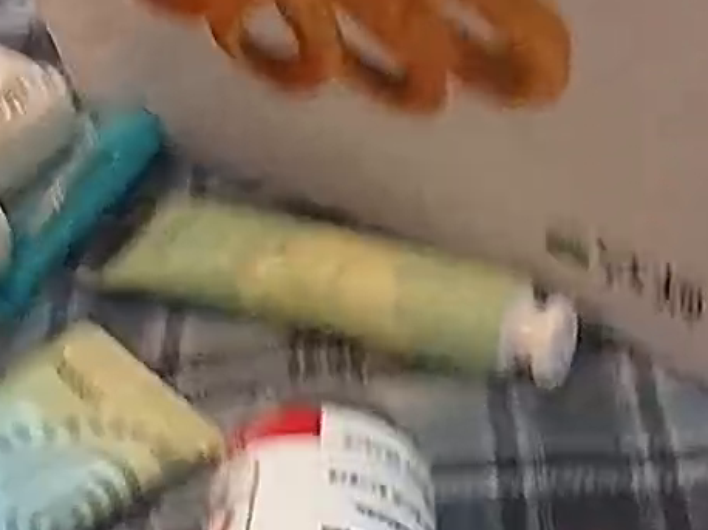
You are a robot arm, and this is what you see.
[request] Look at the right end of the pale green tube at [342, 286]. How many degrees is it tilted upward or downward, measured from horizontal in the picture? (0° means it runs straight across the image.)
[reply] 15 deg downward
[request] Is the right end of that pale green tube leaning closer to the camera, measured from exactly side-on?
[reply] yes
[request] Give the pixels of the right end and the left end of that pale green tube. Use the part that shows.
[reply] [574, 353] and [107, 232]
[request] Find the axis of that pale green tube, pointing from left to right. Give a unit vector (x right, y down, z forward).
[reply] (0.85, 0.21, -0.49)
